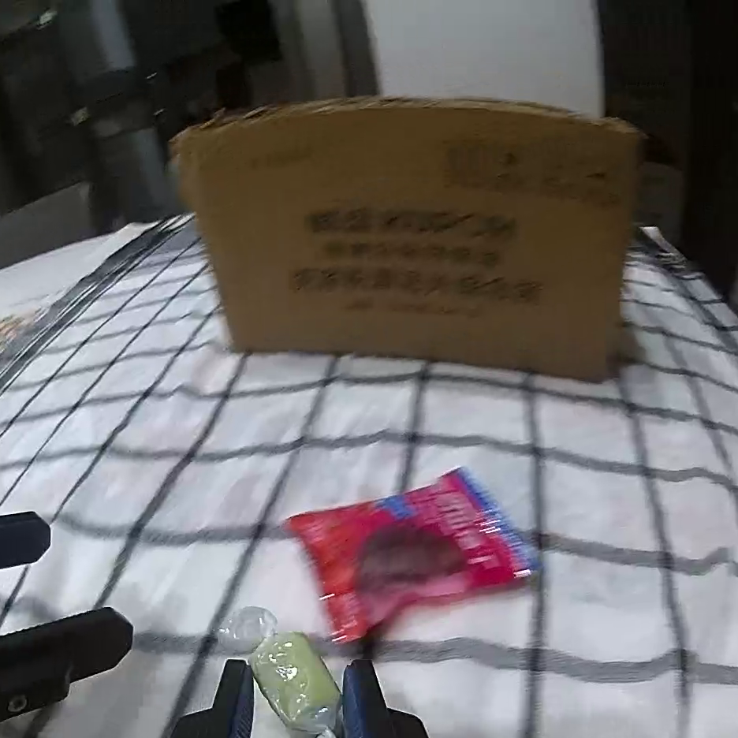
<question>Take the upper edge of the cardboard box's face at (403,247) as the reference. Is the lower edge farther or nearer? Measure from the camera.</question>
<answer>Farther.</answer>
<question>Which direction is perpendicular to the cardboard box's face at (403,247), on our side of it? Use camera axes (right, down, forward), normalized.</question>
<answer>(-0.19, 0.58, -0.79)</answer>
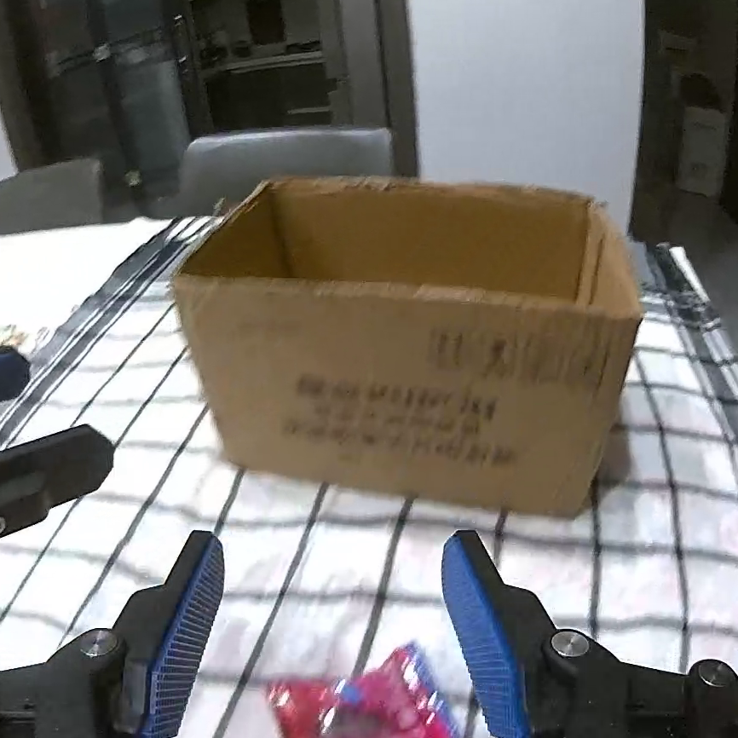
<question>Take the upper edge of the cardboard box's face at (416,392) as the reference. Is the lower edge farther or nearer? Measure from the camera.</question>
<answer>Farther.</answer>
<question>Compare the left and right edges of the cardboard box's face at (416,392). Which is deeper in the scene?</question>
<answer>The left edge.</answer>
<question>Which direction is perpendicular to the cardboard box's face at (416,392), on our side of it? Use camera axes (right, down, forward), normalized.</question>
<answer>(-0.24, 0.64, -0.73)</answer>
